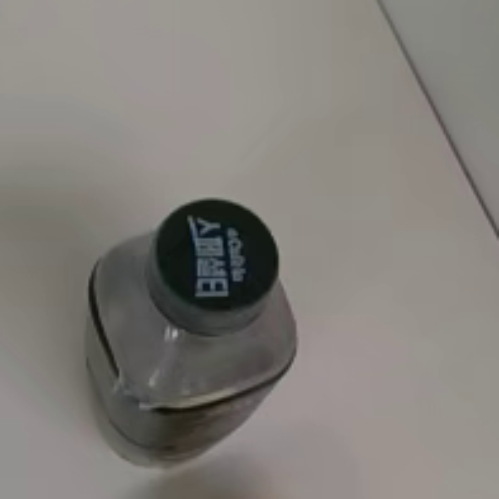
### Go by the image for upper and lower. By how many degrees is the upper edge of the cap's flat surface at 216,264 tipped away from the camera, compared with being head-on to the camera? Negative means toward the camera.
24

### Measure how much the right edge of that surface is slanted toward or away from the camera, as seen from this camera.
9 degrees away from the camera

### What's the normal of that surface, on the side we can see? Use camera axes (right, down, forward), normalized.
x=0.17, y=-0.41, z=-0.90

